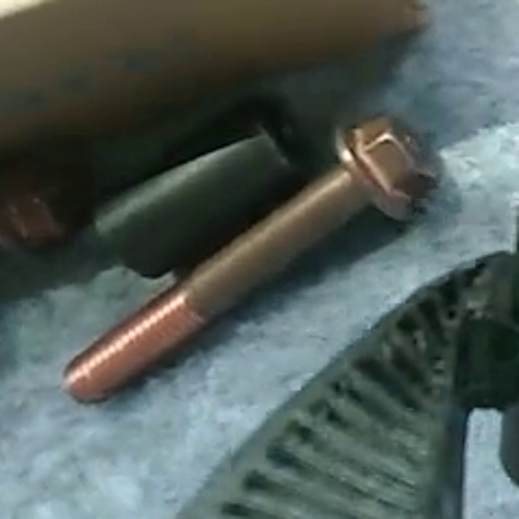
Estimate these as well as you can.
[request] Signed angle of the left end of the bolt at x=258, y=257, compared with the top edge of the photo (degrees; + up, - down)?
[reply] -37
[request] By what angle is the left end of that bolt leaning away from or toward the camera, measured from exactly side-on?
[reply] 27° away
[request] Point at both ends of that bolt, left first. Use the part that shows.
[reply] x=72, y=398 and x=419, y=135
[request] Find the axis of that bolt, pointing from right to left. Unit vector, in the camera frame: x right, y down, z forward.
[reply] [-0.70, 0.55, 0.45]
